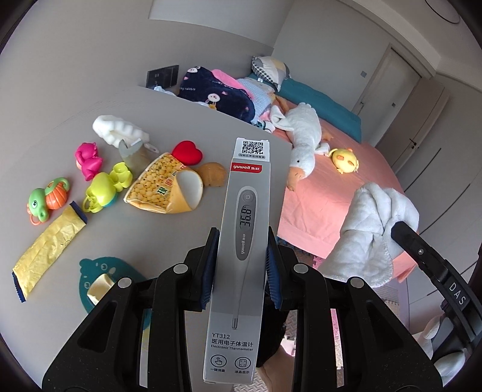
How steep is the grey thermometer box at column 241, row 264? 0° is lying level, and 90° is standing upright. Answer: 14°.
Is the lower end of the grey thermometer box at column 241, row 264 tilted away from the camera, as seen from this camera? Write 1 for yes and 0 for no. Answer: 0
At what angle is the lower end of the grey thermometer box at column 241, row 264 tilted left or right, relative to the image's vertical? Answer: 7° left.
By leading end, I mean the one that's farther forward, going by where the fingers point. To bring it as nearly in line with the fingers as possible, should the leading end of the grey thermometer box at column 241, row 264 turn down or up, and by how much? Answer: Turn it 45° down.
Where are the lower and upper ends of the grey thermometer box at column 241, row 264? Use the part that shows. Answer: column 225, row 384 and column 254, row 139
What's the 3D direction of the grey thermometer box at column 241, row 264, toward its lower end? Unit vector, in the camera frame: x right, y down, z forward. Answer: (-0.11, 0.87, -0.48)
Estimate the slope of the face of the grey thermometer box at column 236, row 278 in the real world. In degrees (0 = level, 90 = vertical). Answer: 23°.
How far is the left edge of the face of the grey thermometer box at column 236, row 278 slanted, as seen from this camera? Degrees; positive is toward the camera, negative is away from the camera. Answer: -2
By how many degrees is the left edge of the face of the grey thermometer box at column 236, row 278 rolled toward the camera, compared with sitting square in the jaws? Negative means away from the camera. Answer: -1
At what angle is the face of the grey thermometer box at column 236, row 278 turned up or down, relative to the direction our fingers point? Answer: 45° up.
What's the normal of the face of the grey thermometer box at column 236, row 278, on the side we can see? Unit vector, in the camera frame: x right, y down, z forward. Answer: (-0.02, -0.48, -0.88)
